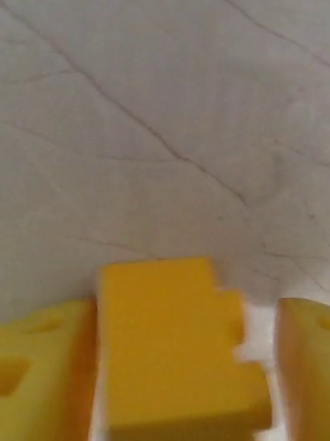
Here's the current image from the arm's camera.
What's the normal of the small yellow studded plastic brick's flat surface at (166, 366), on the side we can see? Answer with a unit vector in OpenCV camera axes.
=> [-0.02, -0.77, -0.63]
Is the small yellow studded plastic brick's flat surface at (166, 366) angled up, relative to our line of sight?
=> Yes
